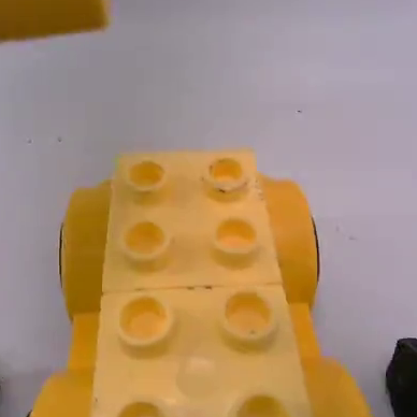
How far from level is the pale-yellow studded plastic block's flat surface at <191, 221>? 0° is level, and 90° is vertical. 2°
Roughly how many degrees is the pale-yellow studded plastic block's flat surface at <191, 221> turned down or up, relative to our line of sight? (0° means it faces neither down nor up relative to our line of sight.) 38° up
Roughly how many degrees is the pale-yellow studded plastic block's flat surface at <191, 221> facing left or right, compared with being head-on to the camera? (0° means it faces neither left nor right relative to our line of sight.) 2° left
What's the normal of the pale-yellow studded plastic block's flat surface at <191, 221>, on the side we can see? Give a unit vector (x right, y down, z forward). x=0.01, y=-0.64, z=-0.77
